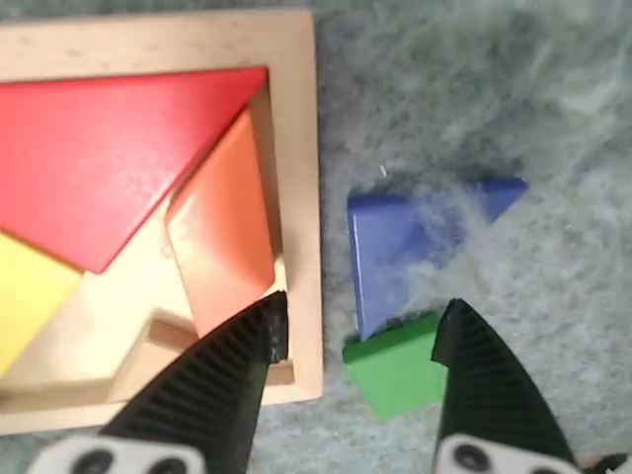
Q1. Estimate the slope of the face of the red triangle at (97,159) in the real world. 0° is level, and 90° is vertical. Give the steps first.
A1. Normal (right, down, forward): x=0.10, y=0.55, z=-0.83
Up: x=0.09, y=0.55, z=-0.83
Result: 0°

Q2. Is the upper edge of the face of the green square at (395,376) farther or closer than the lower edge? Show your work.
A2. Normal (right, down, forward): x=0.07, y=0.55, z=-0.83
Result: Closer

